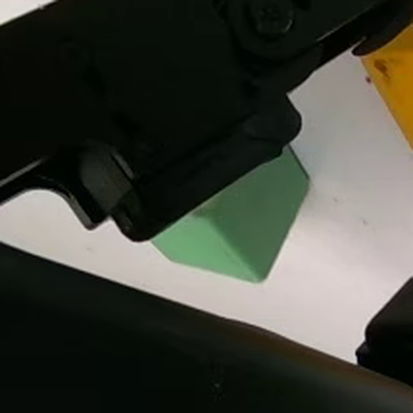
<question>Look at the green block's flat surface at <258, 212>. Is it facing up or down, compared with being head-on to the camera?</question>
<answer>down</answer>
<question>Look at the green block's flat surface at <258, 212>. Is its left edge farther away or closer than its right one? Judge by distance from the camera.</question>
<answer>closer</answer>
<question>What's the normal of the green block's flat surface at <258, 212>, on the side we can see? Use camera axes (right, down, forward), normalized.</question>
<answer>[0.81, 0.13, -0.57]</answer>
